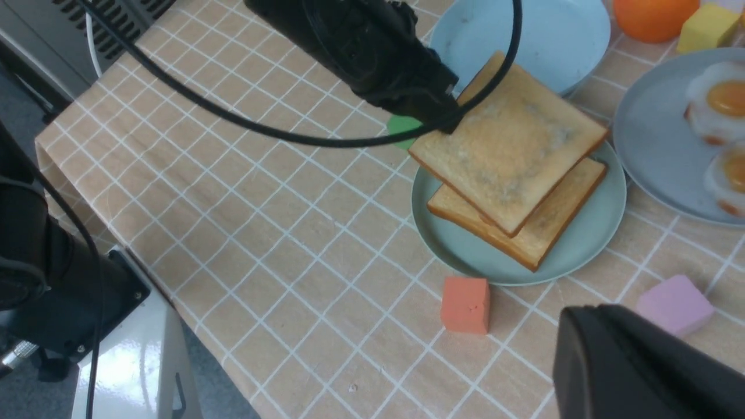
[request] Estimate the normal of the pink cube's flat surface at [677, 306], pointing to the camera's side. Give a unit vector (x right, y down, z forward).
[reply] x=-0.29, y=-0.51, z=-0.81
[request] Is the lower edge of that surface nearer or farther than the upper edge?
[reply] Nearer
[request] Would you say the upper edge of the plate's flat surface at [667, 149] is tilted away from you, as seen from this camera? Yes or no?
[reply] Yes
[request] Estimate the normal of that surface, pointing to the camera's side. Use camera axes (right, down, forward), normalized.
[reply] x=-0.29, y=-0.48, z=-0.83
